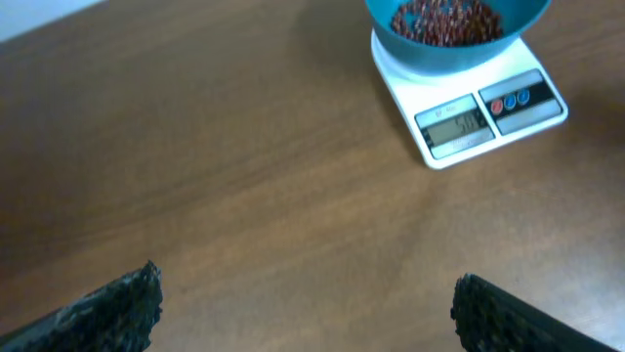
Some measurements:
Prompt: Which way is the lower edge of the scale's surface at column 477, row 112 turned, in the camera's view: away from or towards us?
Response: towards

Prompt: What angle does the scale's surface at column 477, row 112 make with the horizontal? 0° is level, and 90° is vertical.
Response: 7 degrees

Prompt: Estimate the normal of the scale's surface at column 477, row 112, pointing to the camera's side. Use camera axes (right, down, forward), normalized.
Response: [-0.14, -0.23, -0.96]

